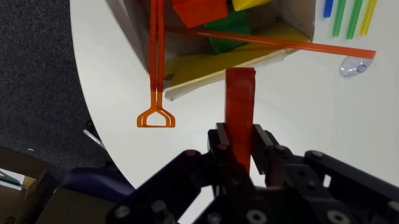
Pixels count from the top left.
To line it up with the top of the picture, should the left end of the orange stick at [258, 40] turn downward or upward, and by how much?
turn it 7 degrees down

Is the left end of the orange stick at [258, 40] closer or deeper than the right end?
deeper

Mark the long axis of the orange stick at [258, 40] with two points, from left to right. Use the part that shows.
[164, 28] and [375, 55]

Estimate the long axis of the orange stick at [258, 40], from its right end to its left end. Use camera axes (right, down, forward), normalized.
x=-0.90, y=-0.25, z=0.35

